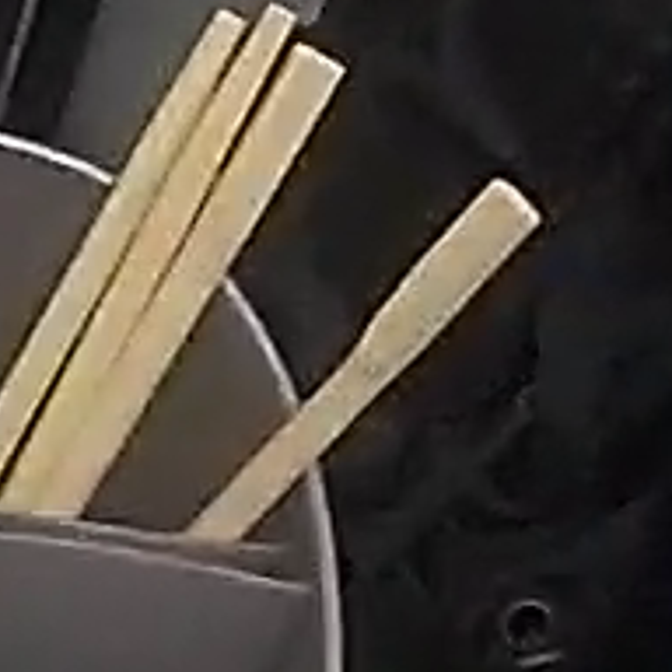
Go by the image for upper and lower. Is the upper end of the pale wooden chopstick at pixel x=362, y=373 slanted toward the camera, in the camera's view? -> Yes
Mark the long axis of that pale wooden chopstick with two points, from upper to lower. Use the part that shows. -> x=522, y=194 and x=201, y=552
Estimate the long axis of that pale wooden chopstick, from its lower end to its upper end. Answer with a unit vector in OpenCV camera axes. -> x=0.64, y=-0.72, z=-0.27
